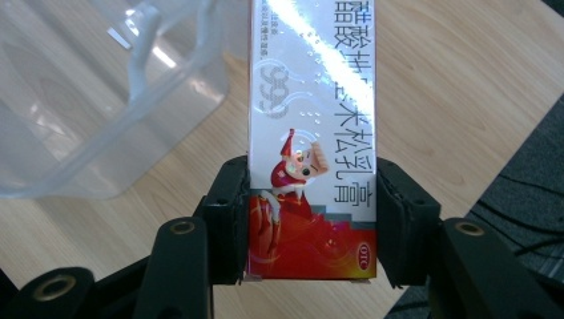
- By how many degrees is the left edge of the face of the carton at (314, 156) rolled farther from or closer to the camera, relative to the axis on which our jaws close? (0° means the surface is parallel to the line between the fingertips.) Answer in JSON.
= {"direction": "farther", "degrees": 2}
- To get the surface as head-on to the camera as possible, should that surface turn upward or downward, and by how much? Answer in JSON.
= {"turn": "down", "degrees": 6}
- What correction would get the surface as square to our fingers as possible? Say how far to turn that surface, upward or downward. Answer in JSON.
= {"turn": "down", "degrees": 23}
